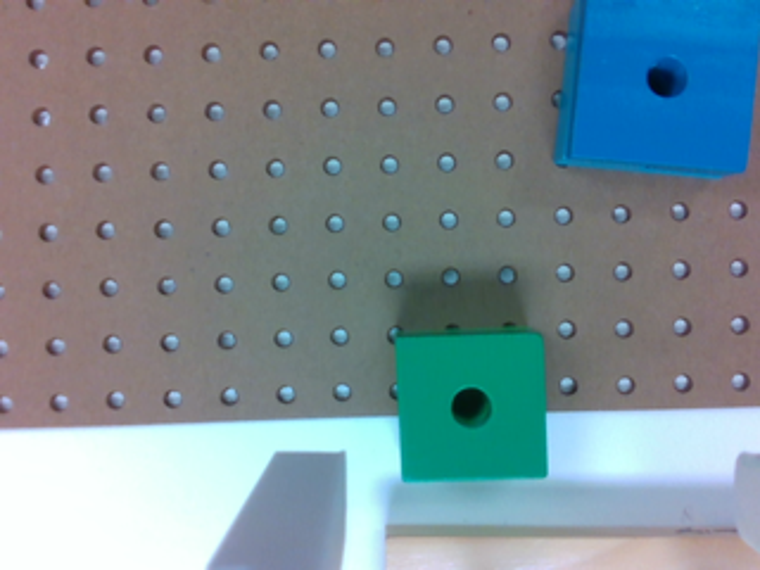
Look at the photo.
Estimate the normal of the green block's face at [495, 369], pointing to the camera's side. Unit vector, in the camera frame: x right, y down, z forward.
(-0.01, 0.05, -1.00)
